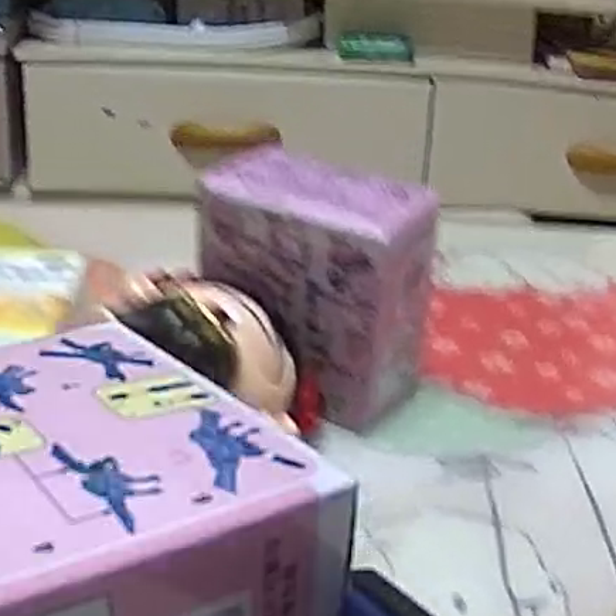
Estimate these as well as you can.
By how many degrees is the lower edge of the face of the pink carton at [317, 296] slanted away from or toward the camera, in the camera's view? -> 23 deg away from the camera
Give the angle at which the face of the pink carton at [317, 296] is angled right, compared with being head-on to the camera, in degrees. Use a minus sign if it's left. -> -21
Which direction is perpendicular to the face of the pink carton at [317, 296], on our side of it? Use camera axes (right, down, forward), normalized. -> (-0.33, 0.38, -0.86)
